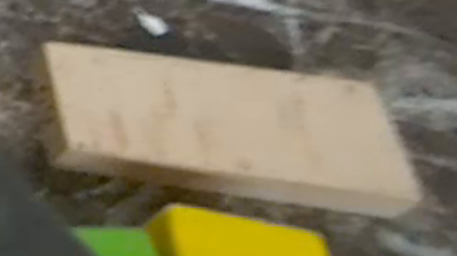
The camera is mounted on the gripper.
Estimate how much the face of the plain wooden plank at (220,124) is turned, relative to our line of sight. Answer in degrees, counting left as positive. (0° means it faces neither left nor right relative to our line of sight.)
-26
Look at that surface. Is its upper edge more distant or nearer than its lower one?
more distant
